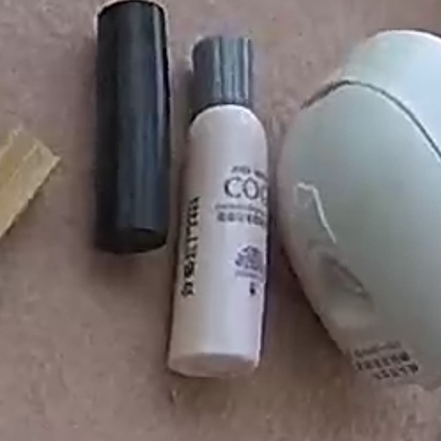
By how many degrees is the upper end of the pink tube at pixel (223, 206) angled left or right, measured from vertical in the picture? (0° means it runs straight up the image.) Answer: 2° right
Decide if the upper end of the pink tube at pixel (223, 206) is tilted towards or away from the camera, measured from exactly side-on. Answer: Away from the camera
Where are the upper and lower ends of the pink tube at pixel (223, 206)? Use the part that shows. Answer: (222, 36) and (211, 376)
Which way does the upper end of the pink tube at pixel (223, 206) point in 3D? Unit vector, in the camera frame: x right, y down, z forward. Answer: [0.00, -0.93, 0.37]
